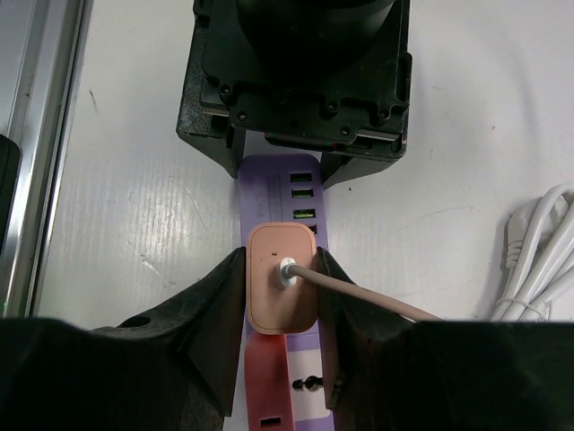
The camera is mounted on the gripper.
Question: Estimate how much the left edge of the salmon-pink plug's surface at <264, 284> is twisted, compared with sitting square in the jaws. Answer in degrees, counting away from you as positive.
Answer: -6

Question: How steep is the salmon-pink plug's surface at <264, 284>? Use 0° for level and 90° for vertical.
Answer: 2 degrees

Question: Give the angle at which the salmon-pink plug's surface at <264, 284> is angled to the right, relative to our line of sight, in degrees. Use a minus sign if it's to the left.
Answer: 1

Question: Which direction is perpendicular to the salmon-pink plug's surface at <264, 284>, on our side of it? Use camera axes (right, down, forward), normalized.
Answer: (0.08, -0.22, -0.97)

